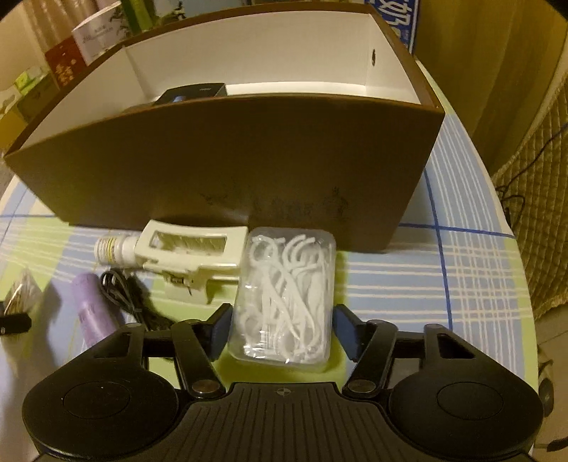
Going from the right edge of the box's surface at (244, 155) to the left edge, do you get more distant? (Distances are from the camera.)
Yes
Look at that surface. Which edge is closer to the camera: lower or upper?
The upper edge
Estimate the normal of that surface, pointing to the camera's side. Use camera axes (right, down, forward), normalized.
[-0.14, 0.85, -0.50]
